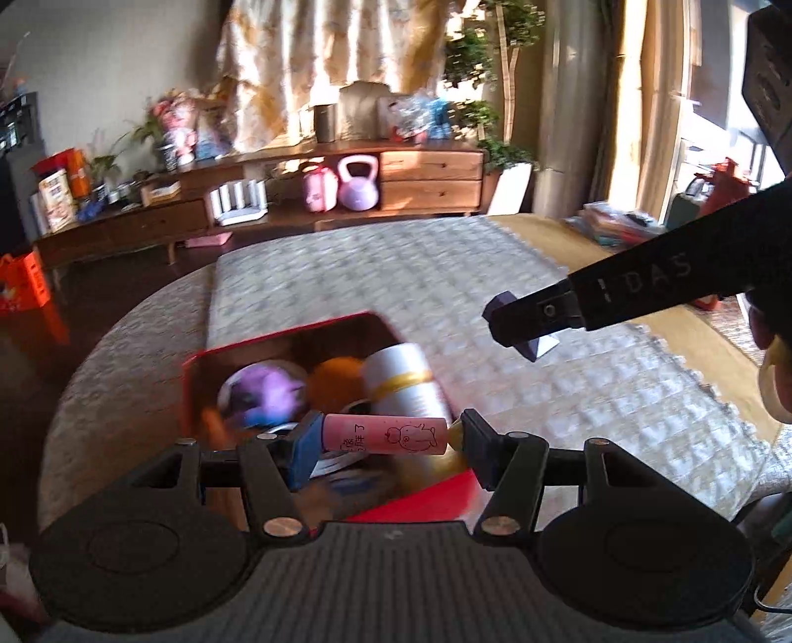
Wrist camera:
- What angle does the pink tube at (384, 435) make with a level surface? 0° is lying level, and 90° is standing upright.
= 2°
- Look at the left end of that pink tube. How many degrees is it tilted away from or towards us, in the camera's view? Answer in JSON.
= {"direction": "away", "degrees": 2}
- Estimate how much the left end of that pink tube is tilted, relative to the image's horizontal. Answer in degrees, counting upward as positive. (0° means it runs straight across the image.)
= 3
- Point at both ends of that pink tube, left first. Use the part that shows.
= (321, 430) and (447, 437)
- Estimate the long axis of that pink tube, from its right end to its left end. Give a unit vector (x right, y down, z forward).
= (-1.00, -0.05, 0.01)
